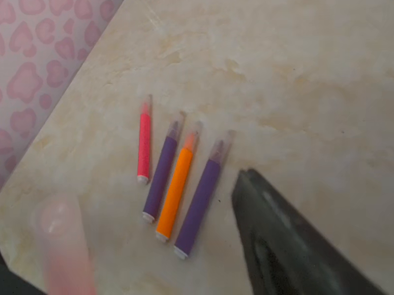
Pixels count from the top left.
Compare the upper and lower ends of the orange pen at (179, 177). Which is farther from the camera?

the upper end

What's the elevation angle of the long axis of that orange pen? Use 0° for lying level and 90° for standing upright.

2 degrees

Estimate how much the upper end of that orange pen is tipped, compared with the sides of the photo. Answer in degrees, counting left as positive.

-17

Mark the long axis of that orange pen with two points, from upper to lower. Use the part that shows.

(197, 120) and (160, 240)

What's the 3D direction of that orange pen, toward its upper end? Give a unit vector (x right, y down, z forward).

[0.32, -0.86, 0.39]

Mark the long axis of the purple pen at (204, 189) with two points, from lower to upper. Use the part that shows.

(179, 257) and (227, 129)

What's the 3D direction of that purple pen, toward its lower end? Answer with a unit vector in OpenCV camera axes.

[-0.42, 0.85, -0.32]

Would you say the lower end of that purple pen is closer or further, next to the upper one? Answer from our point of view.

closer

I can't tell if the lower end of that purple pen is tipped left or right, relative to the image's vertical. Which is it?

left

